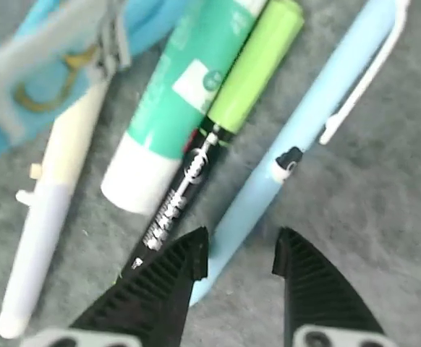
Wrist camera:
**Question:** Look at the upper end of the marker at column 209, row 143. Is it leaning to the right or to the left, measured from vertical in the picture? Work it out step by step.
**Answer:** Ends: upper column 293, row 0; lower column 129, row 279
Result: To the right.

